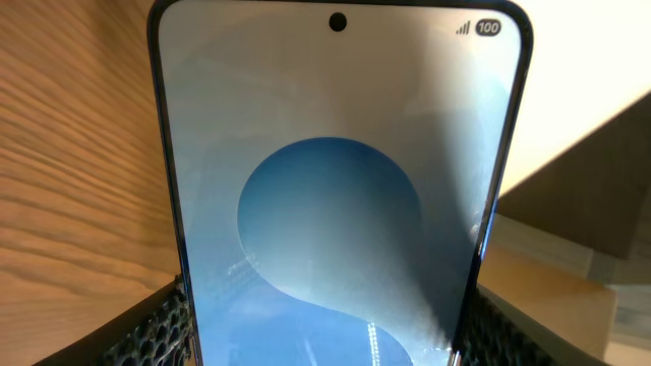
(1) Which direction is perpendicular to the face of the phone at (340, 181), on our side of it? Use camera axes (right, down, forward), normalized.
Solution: [-0.04, 0.34, -0.94]
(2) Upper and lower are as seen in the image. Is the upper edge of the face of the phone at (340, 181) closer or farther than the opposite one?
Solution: Closer.
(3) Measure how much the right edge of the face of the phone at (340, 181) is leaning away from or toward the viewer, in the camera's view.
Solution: 0°.
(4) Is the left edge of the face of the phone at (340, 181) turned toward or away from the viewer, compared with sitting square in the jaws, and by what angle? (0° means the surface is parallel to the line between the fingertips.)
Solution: Away by 2°.
